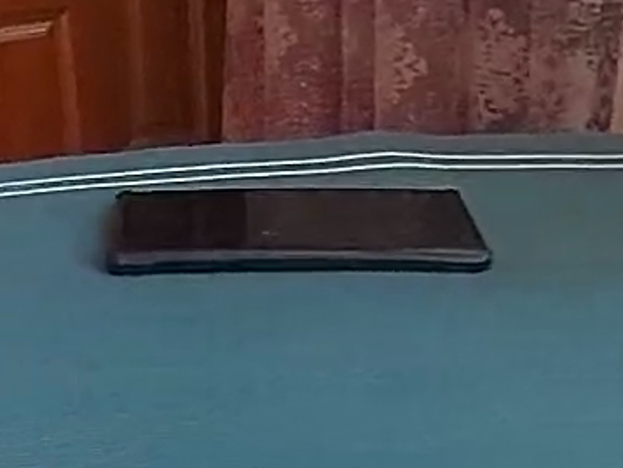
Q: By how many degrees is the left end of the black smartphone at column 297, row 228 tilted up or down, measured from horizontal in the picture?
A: 1° down
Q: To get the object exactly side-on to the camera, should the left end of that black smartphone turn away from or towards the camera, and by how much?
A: turn it 5° away from the camera
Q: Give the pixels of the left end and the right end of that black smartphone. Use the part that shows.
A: column 104, row 233 and column 489, row 229
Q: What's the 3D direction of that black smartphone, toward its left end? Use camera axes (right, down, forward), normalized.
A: x=-0.99, y=0.01, z=-0.10
